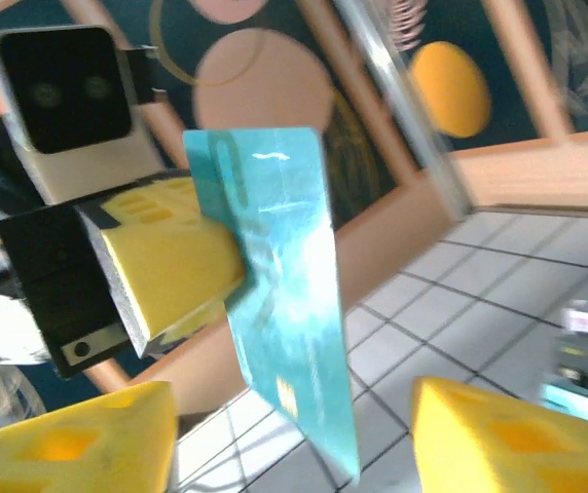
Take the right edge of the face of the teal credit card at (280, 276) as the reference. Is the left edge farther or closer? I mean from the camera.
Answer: farther
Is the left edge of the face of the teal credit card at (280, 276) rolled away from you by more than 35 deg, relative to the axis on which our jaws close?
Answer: yep
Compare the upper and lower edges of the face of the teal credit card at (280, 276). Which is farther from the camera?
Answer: the lower edge
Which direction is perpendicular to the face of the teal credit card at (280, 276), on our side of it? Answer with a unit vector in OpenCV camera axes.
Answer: [-0.78, 0.34, -0.52]
